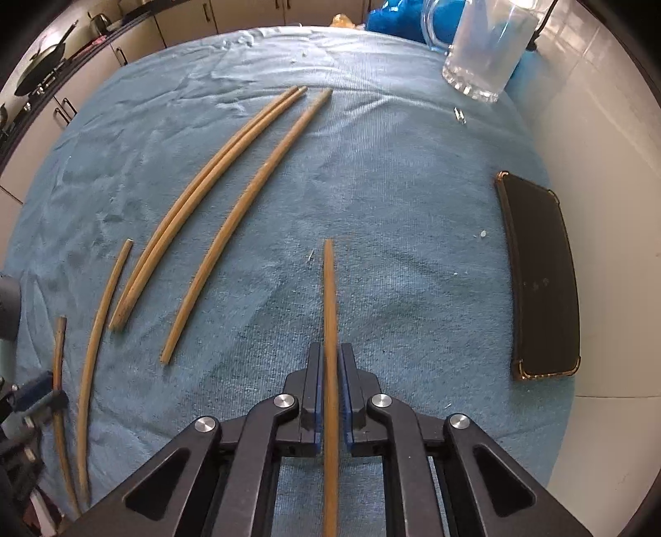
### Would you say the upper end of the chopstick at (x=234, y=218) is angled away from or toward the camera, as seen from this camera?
away from the camera

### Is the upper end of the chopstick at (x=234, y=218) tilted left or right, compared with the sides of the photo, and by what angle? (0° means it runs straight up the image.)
right by 32°

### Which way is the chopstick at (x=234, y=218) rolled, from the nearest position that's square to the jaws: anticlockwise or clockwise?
clockwise

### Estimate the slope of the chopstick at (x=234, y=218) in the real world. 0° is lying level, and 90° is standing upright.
0°

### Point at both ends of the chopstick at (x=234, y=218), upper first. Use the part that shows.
(x=331, y=90) and (x=163, y=363)

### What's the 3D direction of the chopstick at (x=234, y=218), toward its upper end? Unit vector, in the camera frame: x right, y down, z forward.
x=0.40, y=-0.87, z=0.30

